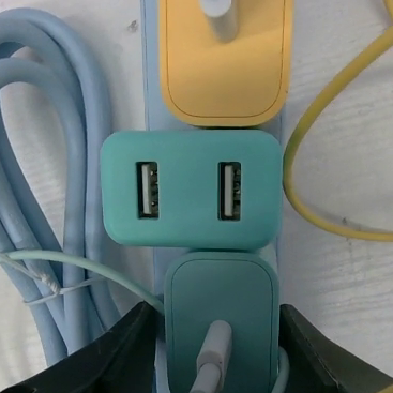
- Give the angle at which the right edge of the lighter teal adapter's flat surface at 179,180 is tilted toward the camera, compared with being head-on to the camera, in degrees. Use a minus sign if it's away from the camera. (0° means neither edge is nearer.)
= 4
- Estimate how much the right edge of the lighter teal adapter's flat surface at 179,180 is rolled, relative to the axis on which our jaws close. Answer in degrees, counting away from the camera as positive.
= 2
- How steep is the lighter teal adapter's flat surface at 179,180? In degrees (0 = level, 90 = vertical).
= 7°
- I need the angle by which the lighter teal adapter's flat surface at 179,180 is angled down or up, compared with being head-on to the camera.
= 6° down
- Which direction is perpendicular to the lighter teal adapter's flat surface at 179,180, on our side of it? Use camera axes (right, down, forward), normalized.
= x=-0.03, y=0.14, z=-0.99
